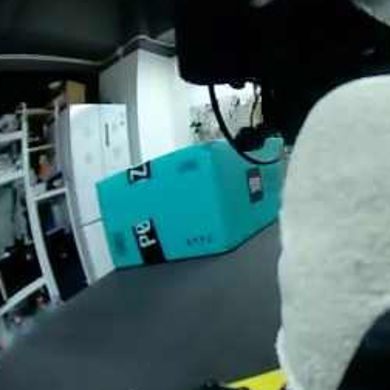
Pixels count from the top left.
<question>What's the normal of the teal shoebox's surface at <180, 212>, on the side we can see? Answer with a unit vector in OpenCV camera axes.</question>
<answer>x=-0.55, y=0.17, z=-0.82</answer>
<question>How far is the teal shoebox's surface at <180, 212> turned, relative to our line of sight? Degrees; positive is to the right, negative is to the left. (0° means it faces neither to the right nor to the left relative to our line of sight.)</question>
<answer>-36</answer>
